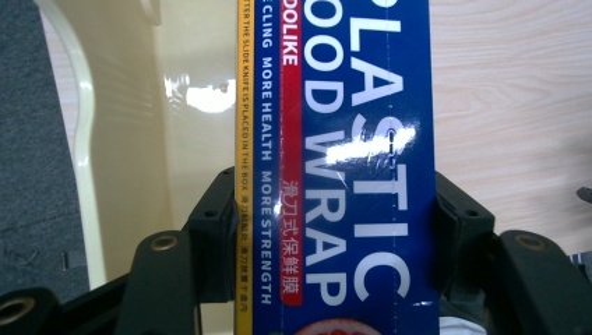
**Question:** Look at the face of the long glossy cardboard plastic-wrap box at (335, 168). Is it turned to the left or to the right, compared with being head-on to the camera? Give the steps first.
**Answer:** Normal (right, down, forward): [0.08, -0.10, -0.99]
Result: Right.

